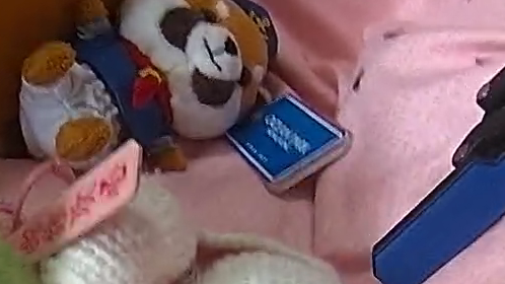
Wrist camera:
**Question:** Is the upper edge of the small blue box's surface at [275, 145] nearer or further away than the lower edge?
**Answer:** Further away

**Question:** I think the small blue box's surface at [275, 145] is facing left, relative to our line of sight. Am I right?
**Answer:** Yes

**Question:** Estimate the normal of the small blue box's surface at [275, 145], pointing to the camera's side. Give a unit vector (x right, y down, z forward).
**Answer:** (-0.38, -0.77, -0.51)

